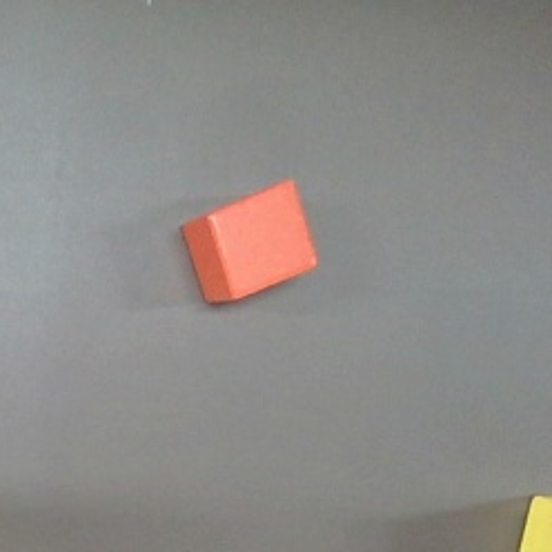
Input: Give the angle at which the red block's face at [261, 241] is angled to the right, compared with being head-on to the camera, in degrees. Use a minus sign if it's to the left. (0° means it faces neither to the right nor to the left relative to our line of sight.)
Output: 20
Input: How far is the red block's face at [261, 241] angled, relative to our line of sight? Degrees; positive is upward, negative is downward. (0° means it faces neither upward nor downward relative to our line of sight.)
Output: 3
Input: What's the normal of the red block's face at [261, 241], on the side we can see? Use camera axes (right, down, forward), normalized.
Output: (0.35, -0.02, -0.94)
